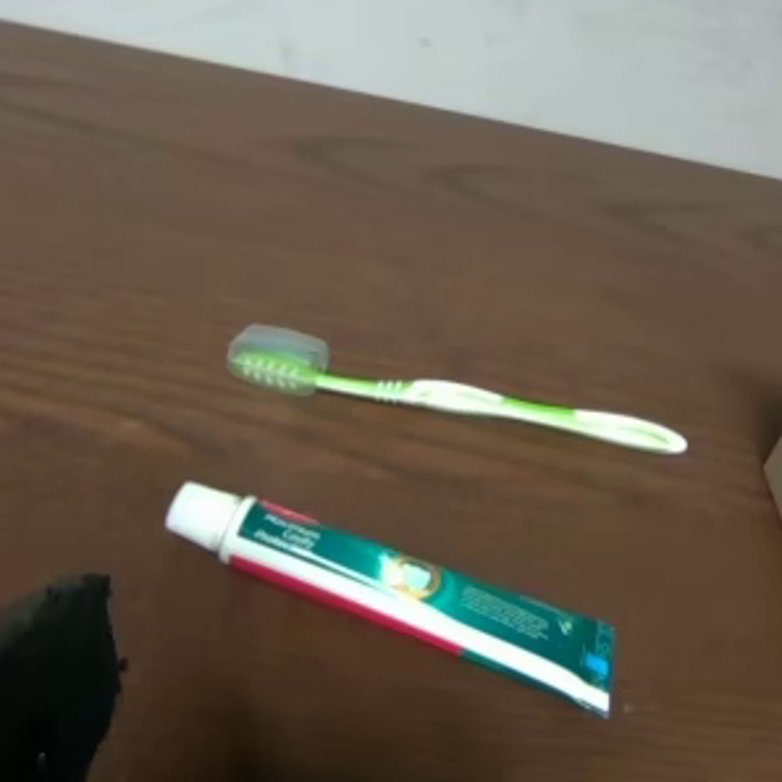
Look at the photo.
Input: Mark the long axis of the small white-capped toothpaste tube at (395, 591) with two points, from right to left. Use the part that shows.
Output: (618, 676) and (172, 504)
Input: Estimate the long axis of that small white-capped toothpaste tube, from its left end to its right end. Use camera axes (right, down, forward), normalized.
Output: (0.93, 0.36, -0.10)
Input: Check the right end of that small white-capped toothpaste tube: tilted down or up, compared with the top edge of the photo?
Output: down
